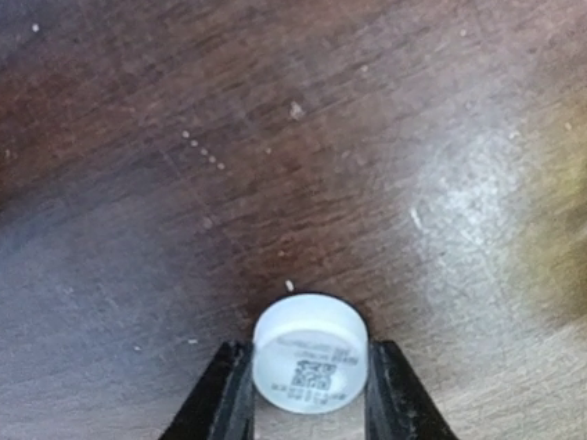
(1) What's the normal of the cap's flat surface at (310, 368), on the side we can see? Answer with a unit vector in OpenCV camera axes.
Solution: [-0.07, 0.28, -0.96]
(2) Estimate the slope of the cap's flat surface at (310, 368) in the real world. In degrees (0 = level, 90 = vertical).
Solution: 4°.
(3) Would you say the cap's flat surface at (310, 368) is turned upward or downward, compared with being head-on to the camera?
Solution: Down.
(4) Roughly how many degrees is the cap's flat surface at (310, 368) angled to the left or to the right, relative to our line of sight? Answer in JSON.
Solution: {"direction": "left", "degrees": 2}
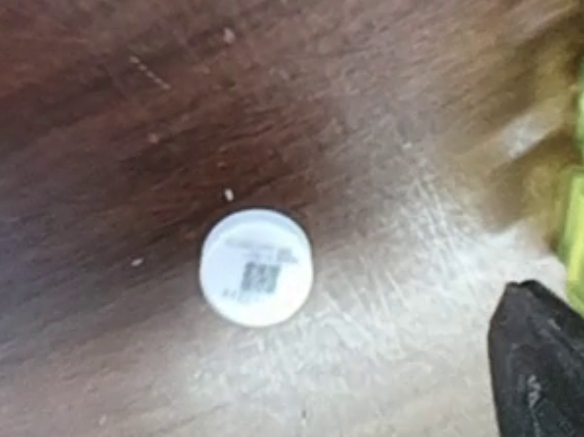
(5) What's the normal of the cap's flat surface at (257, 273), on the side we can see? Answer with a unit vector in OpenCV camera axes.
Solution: [0.09, 0.27, -0.96]
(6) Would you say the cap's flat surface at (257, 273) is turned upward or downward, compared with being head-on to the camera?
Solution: Down.
